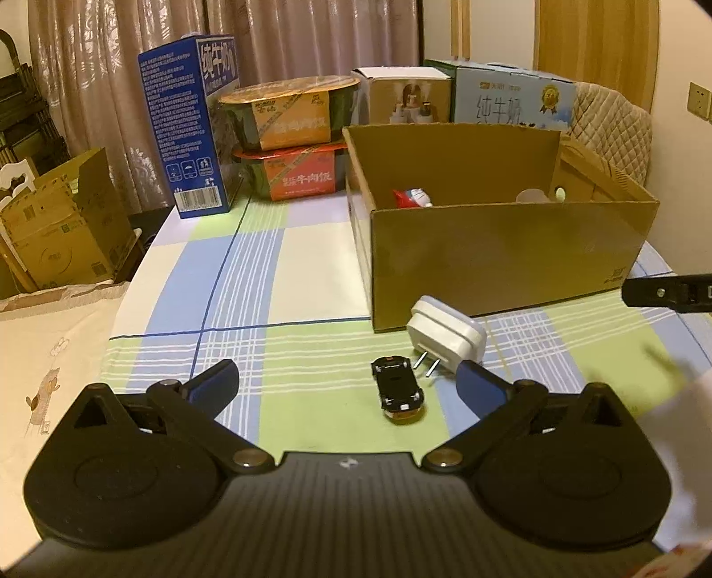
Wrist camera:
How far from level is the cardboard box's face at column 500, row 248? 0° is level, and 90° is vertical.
90°
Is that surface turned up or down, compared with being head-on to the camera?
Down
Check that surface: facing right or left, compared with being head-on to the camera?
Right
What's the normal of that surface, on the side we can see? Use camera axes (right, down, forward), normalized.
[0.12, 0.69, -0.71]
